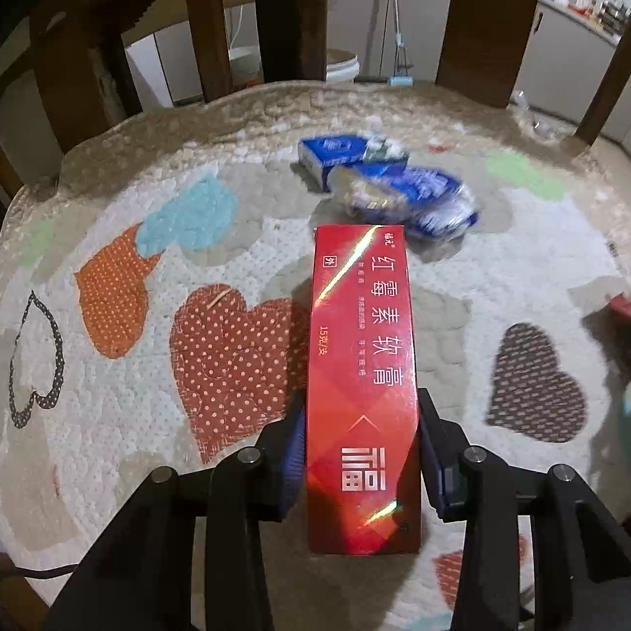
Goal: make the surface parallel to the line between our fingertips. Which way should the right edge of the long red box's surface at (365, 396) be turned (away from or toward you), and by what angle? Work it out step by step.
Normal (right, down, forward): x=-0.13, y=-0.41, z=-0.90
Line between the fingertips: x=0.99, y=0.01, z=-0.14
Result: 0 degrees.
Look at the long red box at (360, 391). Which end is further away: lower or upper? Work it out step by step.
Ends: upper (353, 224); lower (368, 555)
Axis, lower to upper (right, down, forward): x=0.02, y=-0.91, z=0.41
Result: The upper end.
